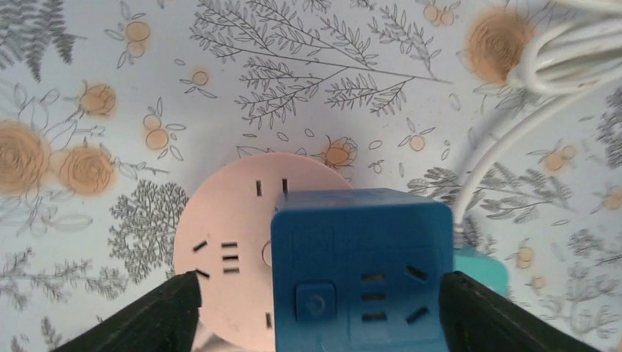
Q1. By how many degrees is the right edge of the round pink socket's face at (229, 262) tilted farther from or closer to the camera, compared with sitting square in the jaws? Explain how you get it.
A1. Normal (right, down, forward): (0.06, 0.00, -1.00)
Line between the fingertips: (1.00, -0.01, -0.03)
Result: 5° farther.

